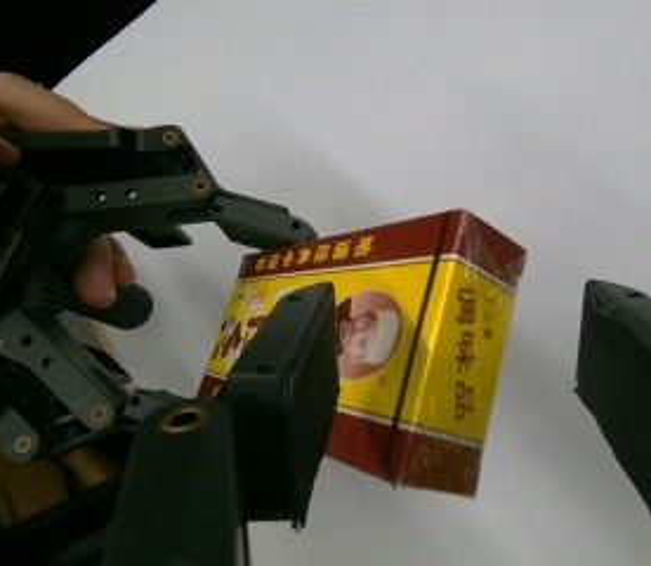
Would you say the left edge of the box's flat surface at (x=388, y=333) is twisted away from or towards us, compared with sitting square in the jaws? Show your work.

Normal (right, down, forward): x=-0.79, y=-0.34, z=-0.50
Line between the fingertips: x=0.99, y=0.01, z=-0.17
Result: Away

